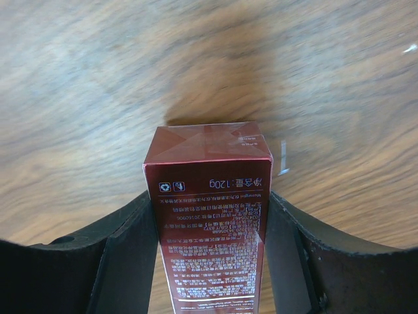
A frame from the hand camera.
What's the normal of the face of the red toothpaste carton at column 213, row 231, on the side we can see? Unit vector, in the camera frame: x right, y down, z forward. x=0.02, y=0.48, z=-0.87
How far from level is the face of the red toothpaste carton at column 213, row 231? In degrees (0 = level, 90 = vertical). 5°
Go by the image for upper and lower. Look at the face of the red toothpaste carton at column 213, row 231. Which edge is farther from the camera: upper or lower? the lower edge
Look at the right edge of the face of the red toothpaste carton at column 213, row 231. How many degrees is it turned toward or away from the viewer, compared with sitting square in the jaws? 2° away from the viewer
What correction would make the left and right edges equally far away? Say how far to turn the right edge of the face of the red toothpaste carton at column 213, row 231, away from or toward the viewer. turn it 3° toward the viewer
